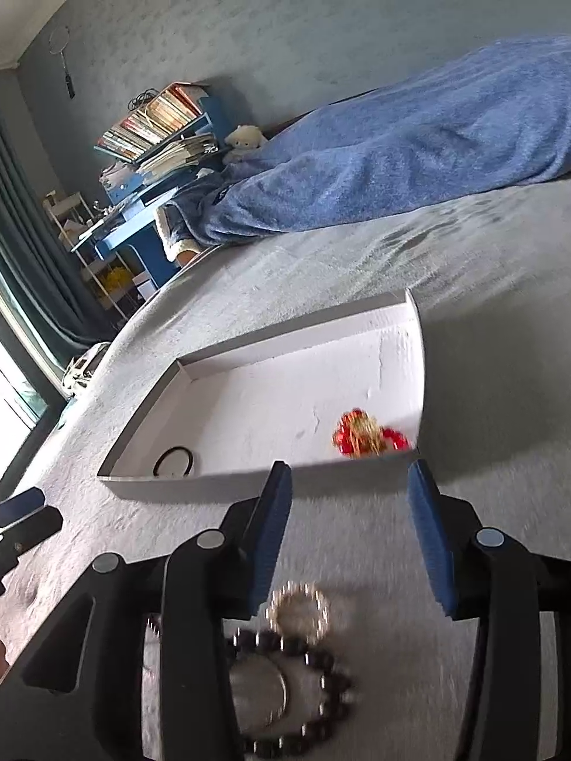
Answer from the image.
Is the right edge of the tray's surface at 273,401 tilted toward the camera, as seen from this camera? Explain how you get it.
Normal (right, down, forward): x=-0.45, y=-0.73, z=-0.51
Result: Yes.

